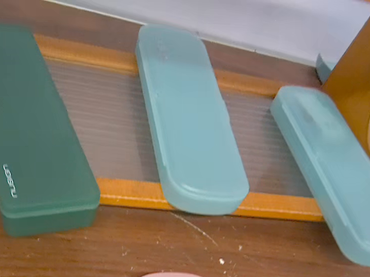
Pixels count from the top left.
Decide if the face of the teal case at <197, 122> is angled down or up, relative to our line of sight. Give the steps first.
Normal (right, down, forward): [0.35, -0.74, -0.57]
Result: Up.
